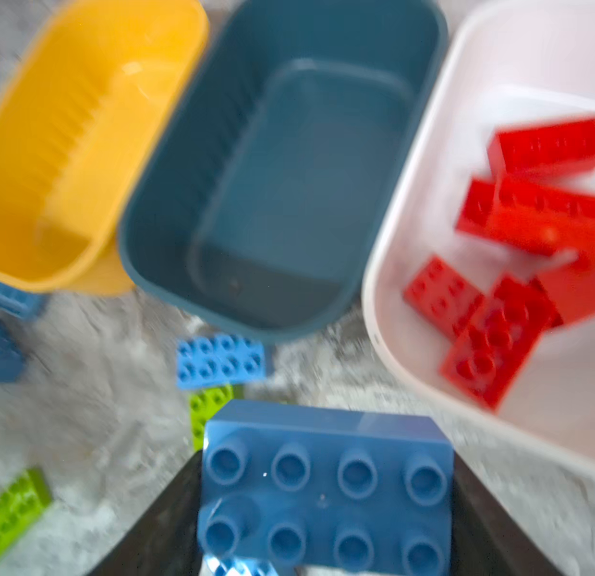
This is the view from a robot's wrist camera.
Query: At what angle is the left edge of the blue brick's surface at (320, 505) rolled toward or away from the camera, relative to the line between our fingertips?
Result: 6 deg away
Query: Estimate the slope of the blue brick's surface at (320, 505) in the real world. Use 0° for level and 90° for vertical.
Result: 9 deg
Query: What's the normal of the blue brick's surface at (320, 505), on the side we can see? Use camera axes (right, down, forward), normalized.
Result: (-0.17, -0.12, -0.98)
